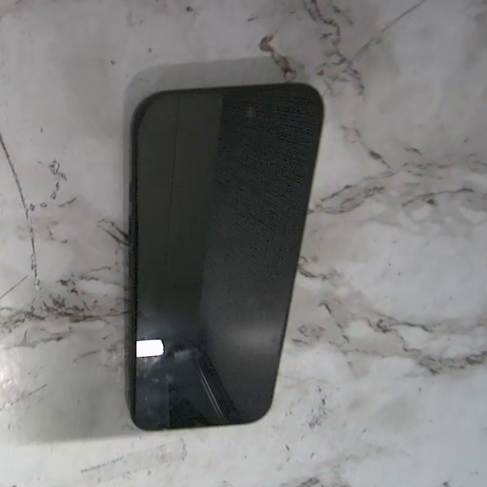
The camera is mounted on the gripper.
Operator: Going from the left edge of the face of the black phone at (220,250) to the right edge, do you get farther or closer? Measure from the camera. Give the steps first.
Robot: Normal (right, down, forward): (0.41, 0.32, -0.86)
Result: Farther.
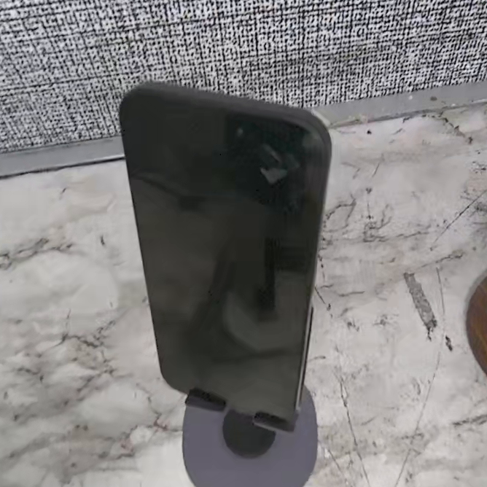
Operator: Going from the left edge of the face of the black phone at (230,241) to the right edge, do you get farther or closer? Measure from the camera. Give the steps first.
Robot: Normal (right, down, forward): (-0.32, 0.58, -0.75)
Result: Closer.
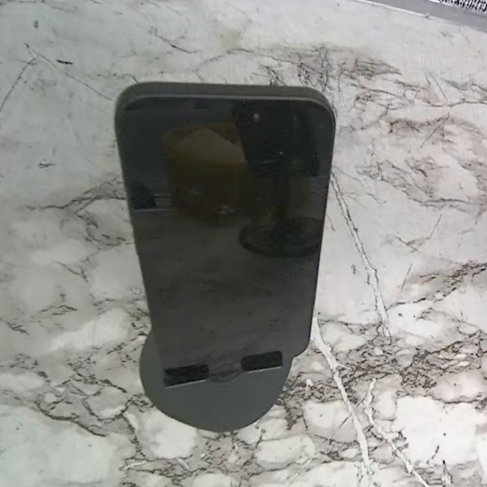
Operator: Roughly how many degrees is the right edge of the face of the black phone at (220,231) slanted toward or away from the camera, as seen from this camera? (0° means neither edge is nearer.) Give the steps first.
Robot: Normal (right, down, forward): (0.12, 0.70, -0.70)
Result: 7 degrees away from the camera.
